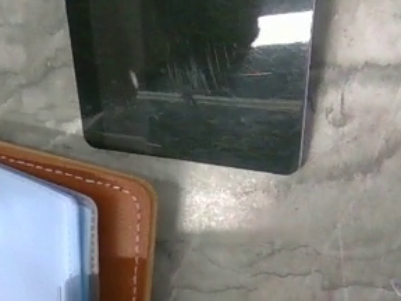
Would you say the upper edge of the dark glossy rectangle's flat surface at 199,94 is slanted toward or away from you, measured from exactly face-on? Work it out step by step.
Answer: Normal (right, down, forward): [-0.43, 0.32, -0.85]
Result: toward
